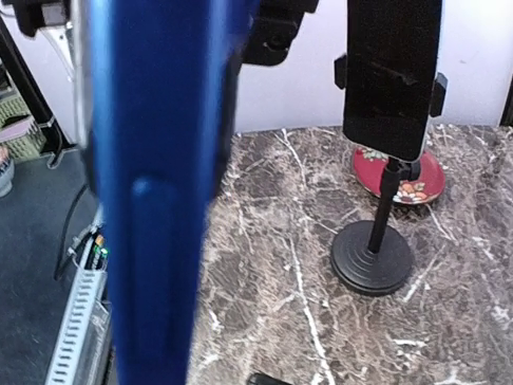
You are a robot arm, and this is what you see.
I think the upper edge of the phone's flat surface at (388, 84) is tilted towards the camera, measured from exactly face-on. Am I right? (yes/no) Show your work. Normal (right, down, forward): [-0.52, 0.55, -0.65]
Result: Yes.
